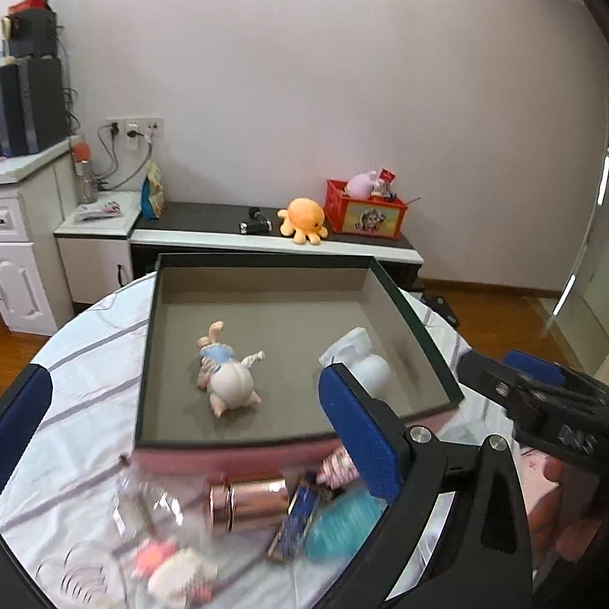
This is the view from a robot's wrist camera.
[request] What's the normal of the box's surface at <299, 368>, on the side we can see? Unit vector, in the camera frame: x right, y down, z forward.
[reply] (0.22, -0.76, -0.61)
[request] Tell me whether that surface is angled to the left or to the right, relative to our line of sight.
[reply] Right.
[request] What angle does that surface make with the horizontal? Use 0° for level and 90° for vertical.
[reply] 0 degrees.
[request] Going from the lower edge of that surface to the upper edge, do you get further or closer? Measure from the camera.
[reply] Further.
